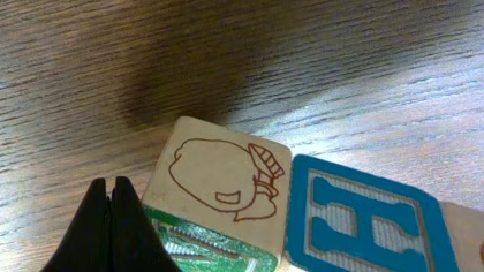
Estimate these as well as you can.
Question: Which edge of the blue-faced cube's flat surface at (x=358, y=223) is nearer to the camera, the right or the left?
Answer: left

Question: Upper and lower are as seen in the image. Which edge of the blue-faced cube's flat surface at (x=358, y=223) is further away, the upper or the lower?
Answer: upper

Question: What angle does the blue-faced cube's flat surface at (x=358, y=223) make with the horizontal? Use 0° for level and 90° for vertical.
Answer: 86 degrees

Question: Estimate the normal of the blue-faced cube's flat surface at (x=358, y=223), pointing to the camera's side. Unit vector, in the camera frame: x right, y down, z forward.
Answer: [0.25, -0.62, -0.74]

